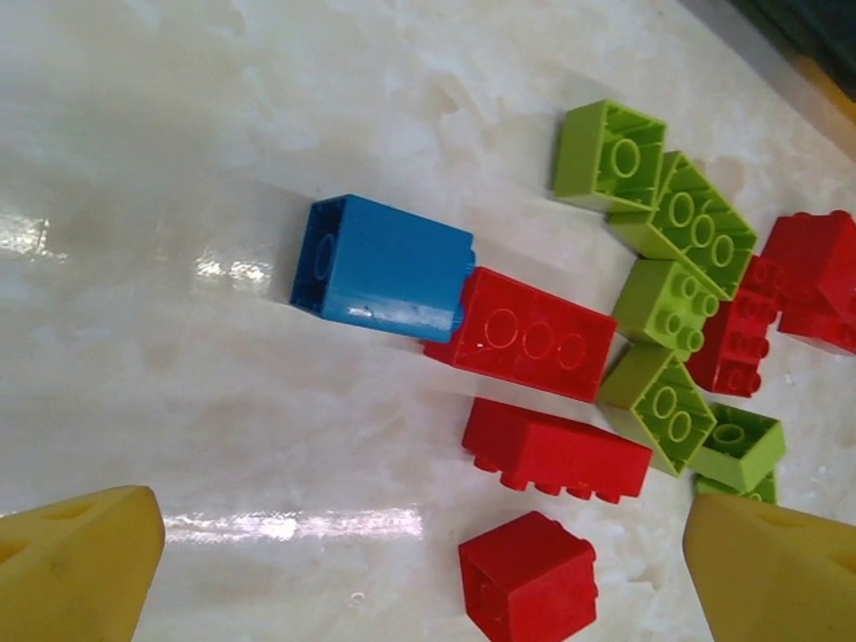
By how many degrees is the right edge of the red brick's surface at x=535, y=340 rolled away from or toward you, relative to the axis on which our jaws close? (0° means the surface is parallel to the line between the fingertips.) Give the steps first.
Normal (right, down, forward): (0.45, 0.22, -0.86)
Line between the fingertips: (1.00, 0.01, 0.01)
Result: Away from me by 27°
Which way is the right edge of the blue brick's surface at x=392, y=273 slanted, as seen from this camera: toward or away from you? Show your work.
Normal (right, down, forward): (0.48, 0.10, -0.87)
Result: Away from me
